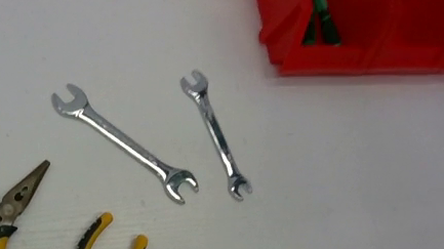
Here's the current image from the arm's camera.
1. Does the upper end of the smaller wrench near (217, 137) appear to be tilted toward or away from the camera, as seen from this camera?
away
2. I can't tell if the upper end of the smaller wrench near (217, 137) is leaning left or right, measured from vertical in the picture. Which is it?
left
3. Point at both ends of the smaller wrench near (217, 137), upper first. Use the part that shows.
(189, 72) and (244, 199)
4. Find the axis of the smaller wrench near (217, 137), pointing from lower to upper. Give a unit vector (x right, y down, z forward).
(-0.41, -0.89, 0.22)
